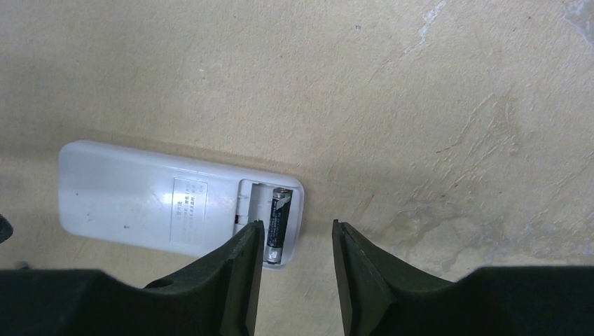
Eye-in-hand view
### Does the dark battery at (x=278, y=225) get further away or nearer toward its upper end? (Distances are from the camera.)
Nearer.

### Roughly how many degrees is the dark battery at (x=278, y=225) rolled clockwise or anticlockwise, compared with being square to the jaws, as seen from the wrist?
11 deg clockwise.

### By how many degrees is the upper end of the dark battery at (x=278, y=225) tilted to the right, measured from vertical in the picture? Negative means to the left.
9

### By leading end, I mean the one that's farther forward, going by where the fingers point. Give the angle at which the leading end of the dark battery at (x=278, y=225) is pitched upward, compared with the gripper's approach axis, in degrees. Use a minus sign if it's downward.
59

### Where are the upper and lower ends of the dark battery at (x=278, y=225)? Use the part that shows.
(x=283, y=188) and (x=272, y=263)

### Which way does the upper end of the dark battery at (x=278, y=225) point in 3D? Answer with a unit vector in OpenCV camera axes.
(0.16, -0.95, -0.26)

